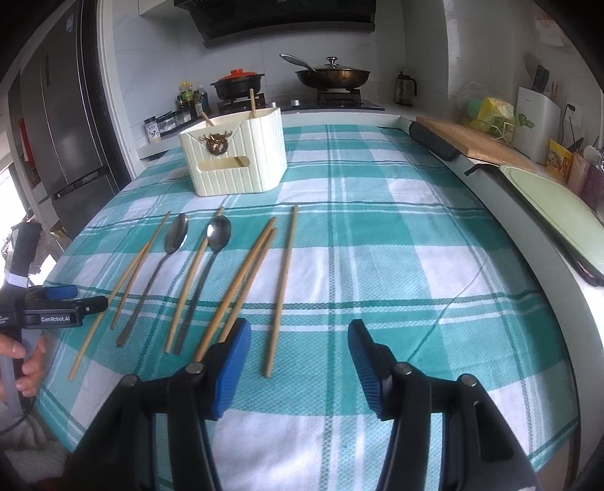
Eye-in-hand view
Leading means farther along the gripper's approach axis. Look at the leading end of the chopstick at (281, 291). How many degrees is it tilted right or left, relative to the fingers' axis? 6 degrees right.
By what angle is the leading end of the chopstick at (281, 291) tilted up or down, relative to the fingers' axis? 30 degrees up.
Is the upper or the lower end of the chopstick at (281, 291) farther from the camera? The upper end.
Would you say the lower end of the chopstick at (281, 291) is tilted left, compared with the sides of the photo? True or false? True.
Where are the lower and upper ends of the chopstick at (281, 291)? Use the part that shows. (267, 377) and (296, 204)
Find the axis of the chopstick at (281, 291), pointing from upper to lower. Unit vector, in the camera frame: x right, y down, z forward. [-0.07, 0.65, -0.75]
